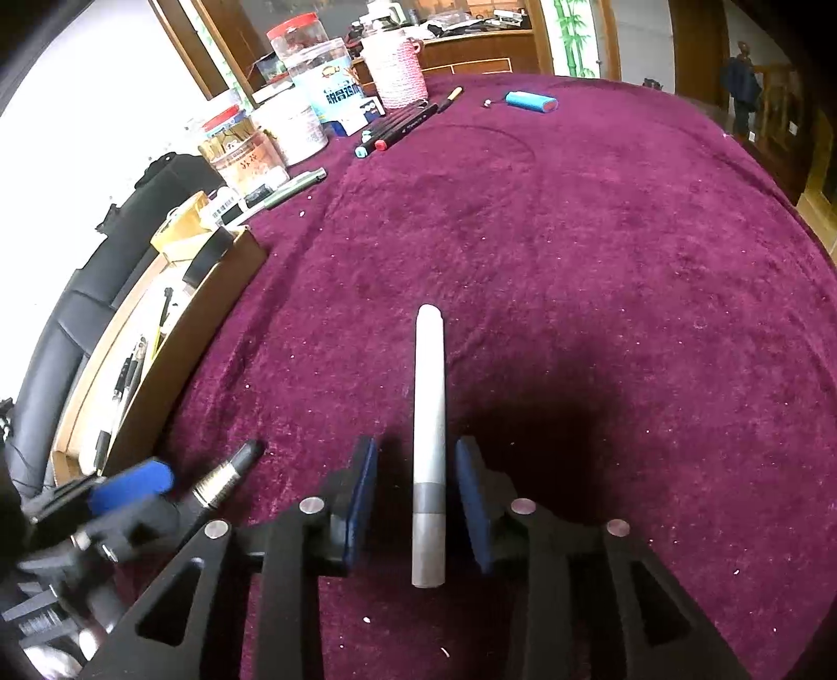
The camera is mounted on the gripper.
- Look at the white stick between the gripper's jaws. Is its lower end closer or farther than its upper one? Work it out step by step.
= Ends: lower (x=427, y=588); upper (x=429, y=304)
Axis, upper to lower (right, down, forward): x=-0.01, y=0.84, z=-0.55
Result: closer
